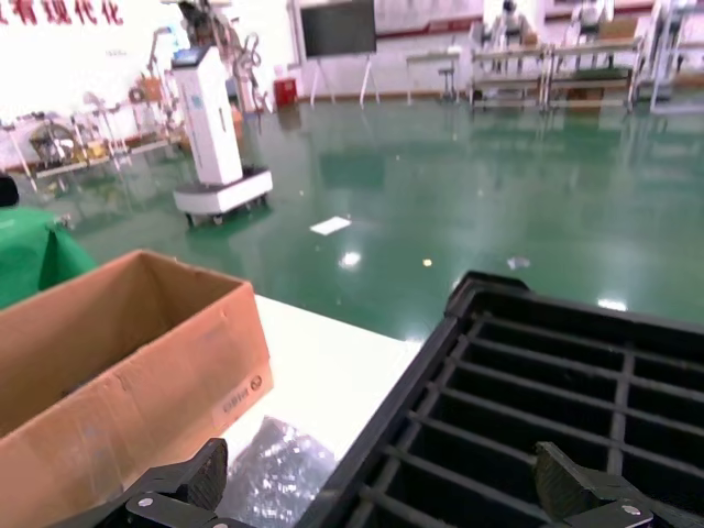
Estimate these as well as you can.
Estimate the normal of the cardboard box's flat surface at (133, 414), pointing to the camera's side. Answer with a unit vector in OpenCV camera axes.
[0.82, 0.17, -0.54]

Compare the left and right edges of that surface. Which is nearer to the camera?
the left edge

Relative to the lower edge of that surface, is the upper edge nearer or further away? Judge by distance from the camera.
nearer

